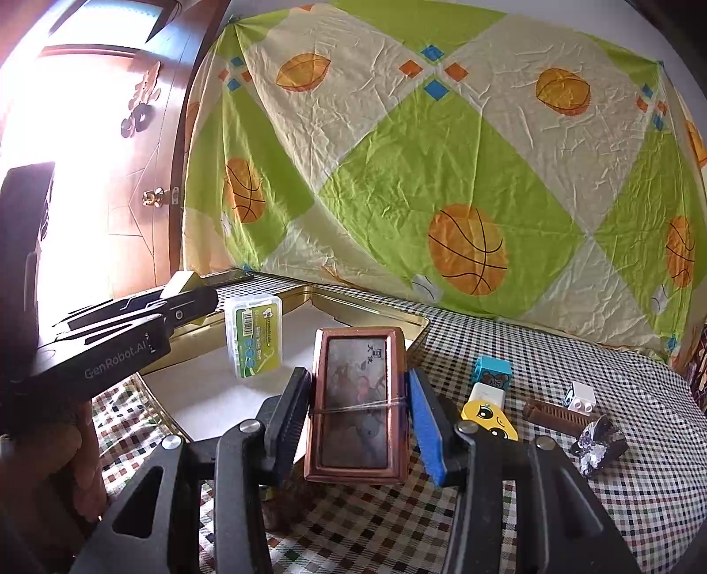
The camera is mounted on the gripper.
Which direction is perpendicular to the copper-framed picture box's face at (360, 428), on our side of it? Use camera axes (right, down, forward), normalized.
x=-0.12, y=-0.61, z=-0.78
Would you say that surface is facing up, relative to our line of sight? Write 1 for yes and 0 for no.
1
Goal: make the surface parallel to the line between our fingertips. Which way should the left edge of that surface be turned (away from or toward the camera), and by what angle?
Turn it 6 degrees toward the camera
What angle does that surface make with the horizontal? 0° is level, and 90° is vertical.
37 degrees
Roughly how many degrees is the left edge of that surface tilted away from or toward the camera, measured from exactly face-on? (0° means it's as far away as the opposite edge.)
5 degrees away
